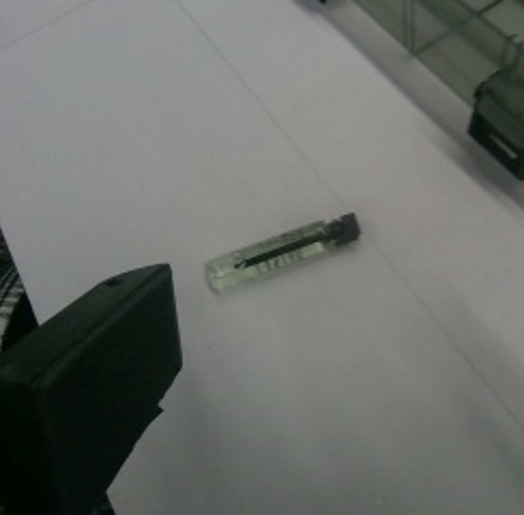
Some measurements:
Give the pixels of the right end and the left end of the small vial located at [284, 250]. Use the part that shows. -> [357, 225] and [206, 276]
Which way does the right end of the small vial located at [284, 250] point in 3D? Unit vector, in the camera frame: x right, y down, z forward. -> [0.93, -0.33, -0.17]
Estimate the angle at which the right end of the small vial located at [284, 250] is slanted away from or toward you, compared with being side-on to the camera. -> 7° toward
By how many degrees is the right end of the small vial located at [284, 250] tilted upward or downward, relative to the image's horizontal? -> 19° up
